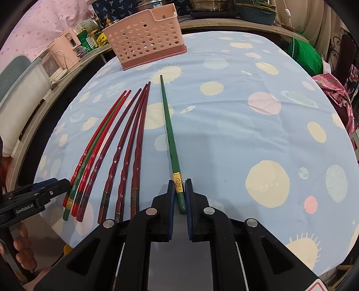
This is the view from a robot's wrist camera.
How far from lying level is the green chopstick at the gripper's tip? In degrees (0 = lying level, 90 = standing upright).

1°

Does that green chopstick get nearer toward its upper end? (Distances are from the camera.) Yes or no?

no

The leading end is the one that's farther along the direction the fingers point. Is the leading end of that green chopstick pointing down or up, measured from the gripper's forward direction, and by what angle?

42° up

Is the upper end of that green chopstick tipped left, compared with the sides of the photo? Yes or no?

yes

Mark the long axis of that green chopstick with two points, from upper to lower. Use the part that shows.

<161, 74> and <183, 214>

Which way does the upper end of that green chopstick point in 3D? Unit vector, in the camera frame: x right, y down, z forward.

(-0.16, -0.81, 0.57)

